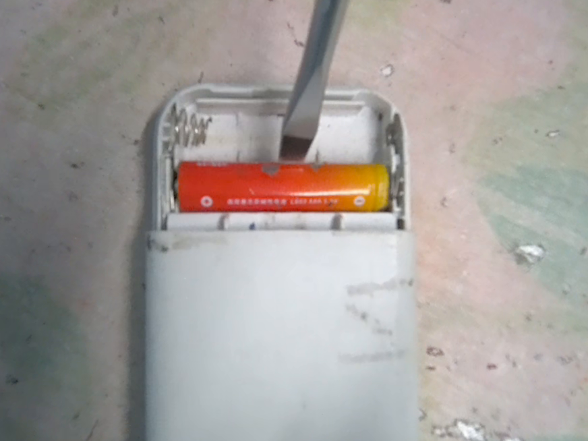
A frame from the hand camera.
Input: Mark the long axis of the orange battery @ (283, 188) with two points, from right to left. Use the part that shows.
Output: (389, 190) and (177, 187)
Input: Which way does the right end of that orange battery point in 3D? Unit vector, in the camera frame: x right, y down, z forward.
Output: [1.00, 0.01, 0.08]
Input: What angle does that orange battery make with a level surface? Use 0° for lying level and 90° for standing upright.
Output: 3°
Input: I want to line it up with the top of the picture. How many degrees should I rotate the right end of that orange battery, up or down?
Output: turn it up by 1°
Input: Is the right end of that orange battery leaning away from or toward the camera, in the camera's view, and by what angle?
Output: away by 3°
